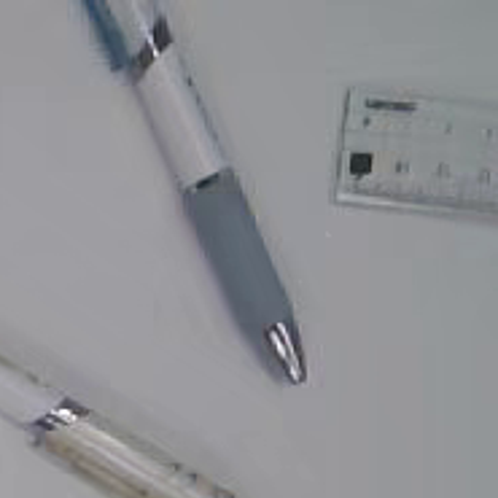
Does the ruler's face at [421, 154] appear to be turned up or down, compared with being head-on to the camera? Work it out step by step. Normal (right, down, forward): [0.40, -0.18, -0.90]
Result: Up.
